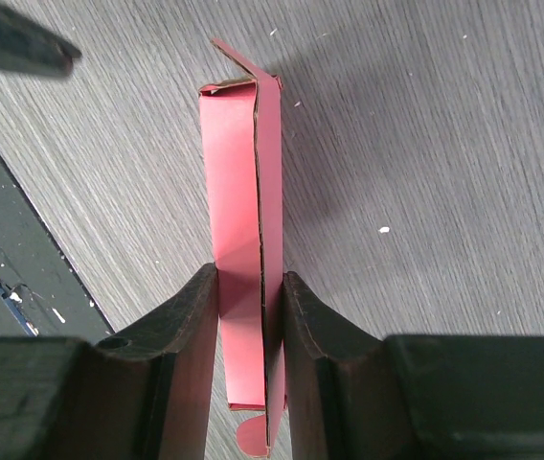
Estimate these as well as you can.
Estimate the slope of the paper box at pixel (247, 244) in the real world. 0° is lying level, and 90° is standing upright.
2 deg
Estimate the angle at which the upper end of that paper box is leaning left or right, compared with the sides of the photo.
left by 2 deg
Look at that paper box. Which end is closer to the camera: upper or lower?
upper
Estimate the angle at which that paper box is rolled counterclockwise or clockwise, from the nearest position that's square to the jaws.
counterclockwise by 3 deg
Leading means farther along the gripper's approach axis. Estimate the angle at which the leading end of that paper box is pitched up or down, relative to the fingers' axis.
up by 59 deg
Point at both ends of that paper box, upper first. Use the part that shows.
(239, 39) and (256, 456)
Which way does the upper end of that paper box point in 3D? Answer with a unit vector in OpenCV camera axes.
(-0.02, -0.94, -0.33)
